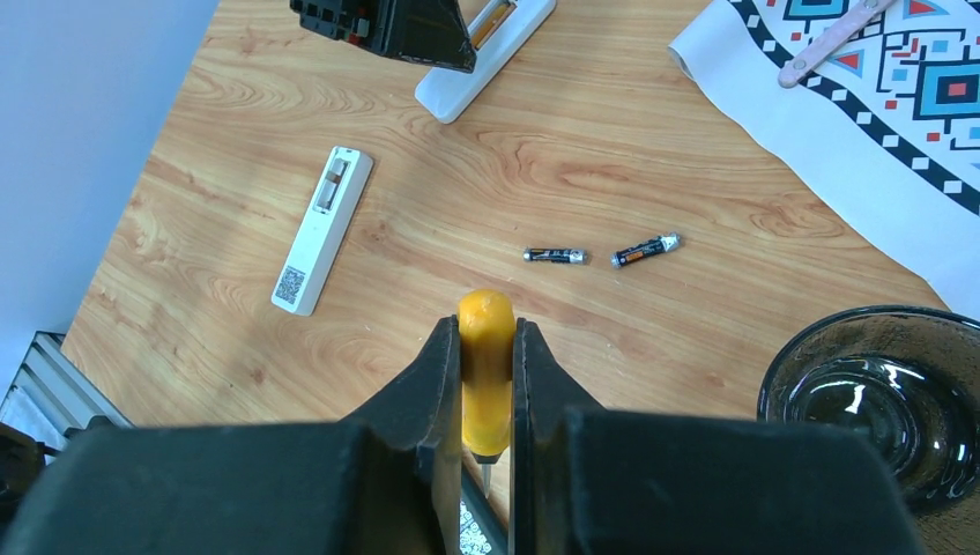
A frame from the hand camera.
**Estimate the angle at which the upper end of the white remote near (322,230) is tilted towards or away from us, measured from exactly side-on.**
5° away

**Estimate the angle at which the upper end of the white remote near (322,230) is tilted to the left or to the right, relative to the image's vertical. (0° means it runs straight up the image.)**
21° right

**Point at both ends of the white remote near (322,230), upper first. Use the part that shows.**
(354,149) and (291,313)

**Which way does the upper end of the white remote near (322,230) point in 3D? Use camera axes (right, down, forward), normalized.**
(0.32, -0.94, 0.11)

